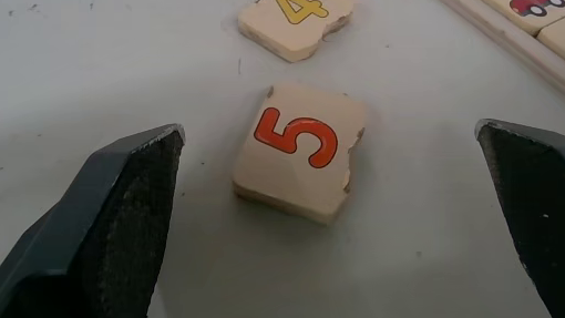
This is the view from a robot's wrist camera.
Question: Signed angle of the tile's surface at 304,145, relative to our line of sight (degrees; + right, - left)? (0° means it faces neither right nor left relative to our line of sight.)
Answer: 9

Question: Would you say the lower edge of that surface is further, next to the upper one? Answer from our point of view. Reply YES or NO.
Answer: NO

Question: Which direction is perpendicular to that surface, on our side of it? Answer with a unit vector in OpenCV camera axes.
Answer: [0.09, -0.54, -0.84]

